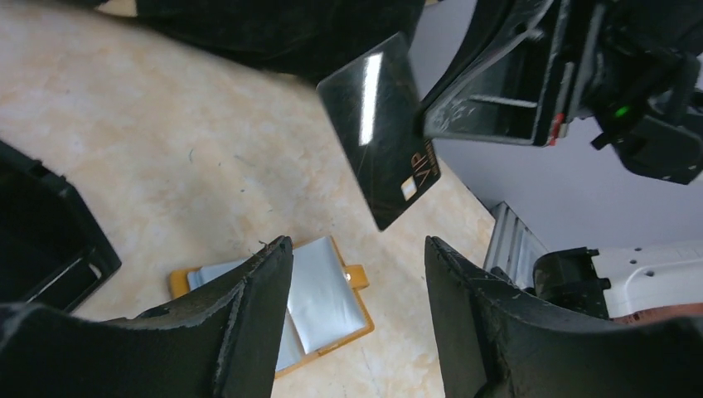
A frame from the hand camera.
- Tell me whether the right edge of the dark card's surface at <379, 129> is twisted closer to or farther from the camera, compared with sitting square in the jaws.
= Farther from the camera.
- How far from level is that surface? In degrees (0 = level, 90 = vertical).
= 47°.
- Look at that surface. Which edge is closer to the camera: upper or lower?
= The upper edge.
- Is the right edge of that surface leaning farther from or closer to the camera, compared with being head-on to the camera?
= Farther from the camera.
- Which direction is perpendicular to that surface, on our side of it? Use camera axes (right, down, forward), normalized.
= x=0.60, y=0.28, z=-0.75
